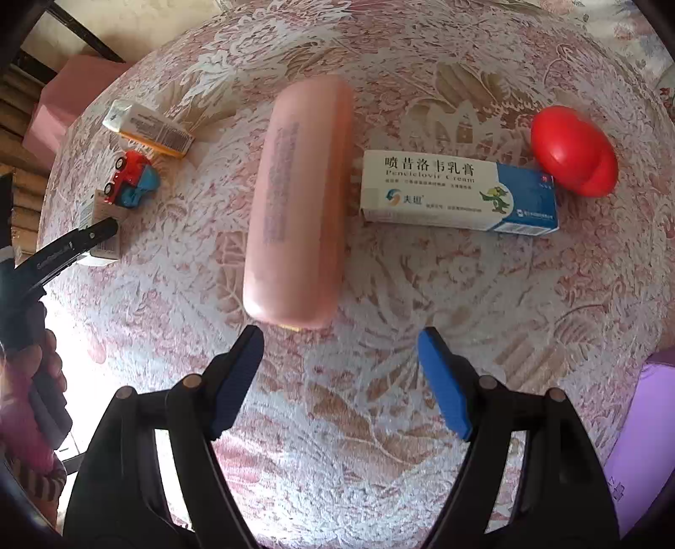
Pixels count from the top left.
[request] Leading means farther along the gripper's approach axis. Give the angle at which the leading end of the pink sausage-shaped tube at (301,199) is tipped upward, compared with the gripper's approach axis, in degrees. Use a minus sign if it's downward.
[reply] 73
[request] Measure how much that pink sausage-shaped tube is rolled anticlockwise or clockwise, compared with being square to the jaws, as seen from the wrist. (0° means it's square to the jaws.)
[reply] 5 deg clockwise
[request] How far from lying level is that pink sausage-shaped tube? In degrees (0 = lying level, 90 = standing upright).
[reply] 2 deg
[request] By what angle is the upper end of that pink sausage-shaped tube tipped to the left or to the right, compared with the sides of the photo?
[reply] 7 deg to the right
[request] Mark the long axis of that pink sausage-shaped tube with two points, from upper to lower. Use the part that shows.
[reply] (320,73) and (290,327)
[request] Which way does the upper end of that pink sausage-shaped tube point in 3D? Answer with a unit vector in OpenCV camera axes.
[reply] [0.08, -1.00, -0.01]
